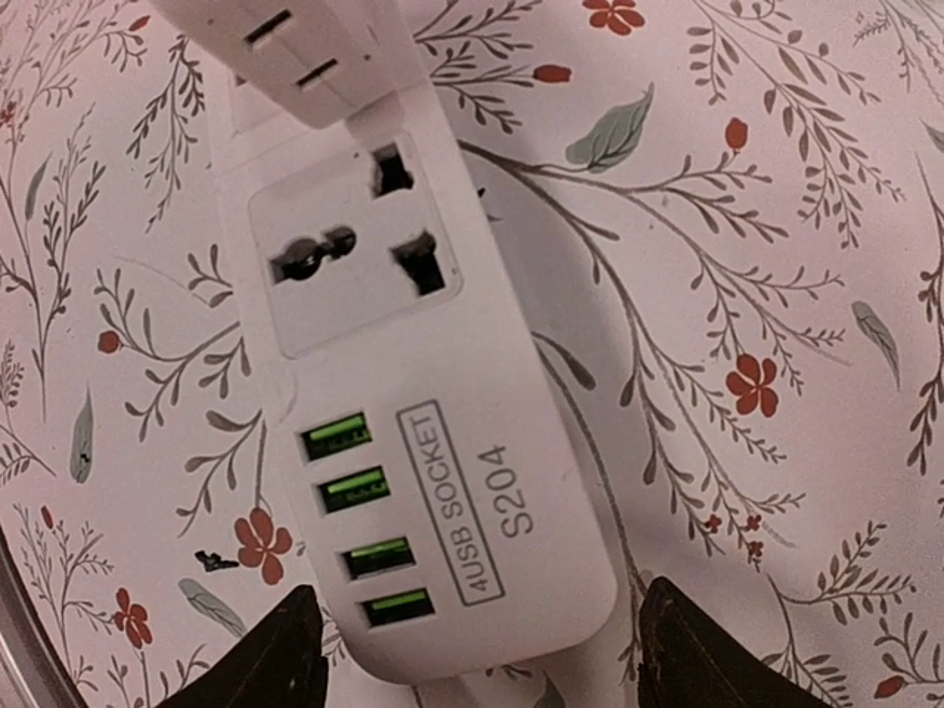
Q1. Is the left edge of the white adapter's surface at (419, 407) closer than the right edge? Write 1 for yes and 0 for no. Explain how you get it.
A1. Normal (right, down, forward): x=-0.15, y=-0.10, z=-0.98
Result: 0

